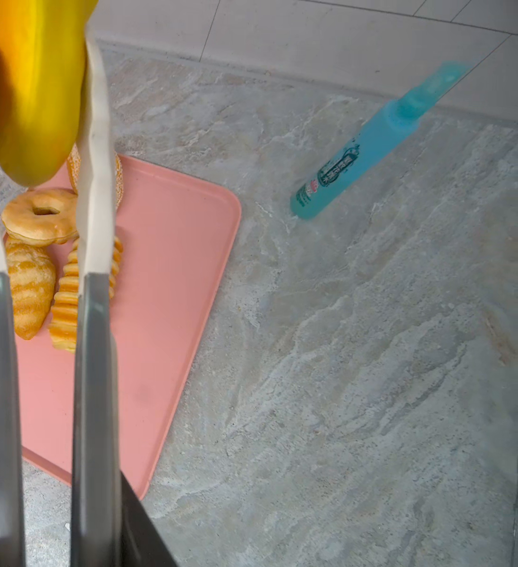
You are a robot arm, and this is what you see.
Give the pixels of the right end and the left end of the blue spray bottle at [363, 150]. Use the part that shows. [460, 62] and [295, 213]
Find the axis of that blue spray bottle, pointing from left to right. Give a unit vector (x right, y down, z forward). (0.46, -0.38, -0.80)
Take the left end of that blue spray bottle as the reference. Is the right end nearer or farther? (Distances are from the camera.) Nearer
